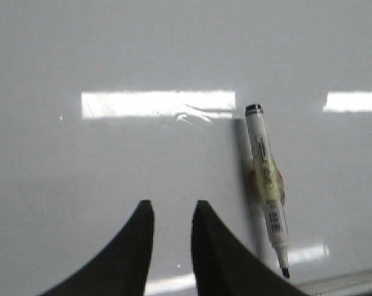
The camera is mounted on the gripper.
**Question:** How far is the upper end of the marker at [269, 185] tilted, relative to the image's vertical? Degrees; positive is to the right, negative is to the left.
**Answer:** -11

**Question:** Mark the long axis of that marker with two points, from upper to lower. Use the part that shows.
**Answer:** [253, 104] and [287, 277]

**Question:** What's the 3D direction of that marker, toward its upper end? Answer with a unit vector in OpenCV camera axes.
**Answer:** [-0.16, -0.98, 0.07]

